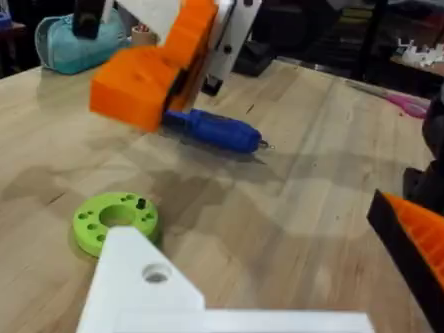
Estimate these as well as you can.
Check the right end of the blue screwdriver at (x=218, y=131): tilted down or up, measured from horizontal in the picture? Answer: down
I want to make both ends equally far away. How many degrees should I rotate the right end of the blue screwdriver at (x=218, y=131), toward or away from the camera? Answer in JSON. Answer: {"turn": "away", "degrees": 15}
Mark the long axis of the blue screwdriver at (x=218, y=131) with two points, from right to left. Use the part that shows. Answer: (x=273, y=146) and (x=163, y=116)
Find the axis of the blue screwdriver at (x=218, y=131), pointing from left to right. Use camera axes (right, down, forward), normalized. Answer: [0.93, 0.28, -0.23]
